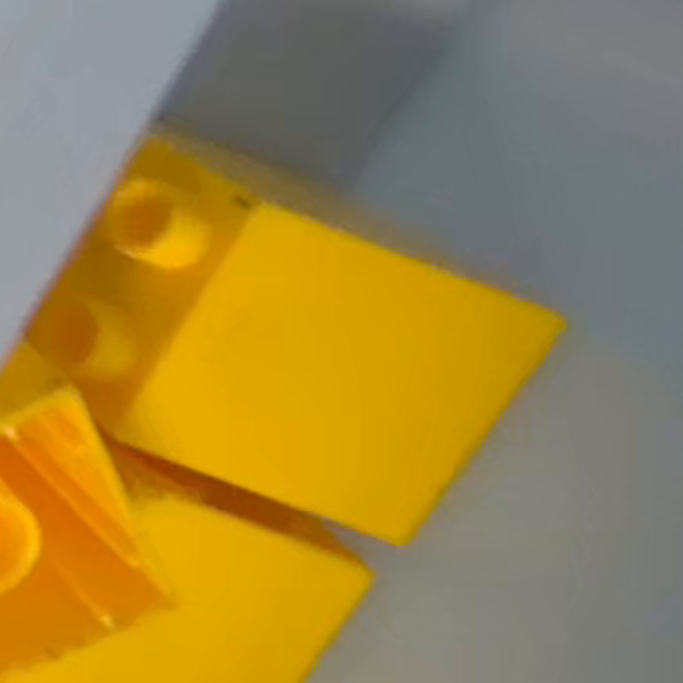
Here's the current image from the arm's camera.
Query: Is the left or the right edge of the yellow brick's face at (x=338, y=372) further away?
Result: the right edge
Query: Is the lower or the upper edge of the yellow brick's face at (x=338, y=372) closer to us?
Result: the upper edge
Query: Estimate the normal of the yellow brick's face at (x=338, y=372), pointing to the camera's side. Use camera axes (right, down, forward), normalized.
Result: [0.61, 0.45, -0.65]
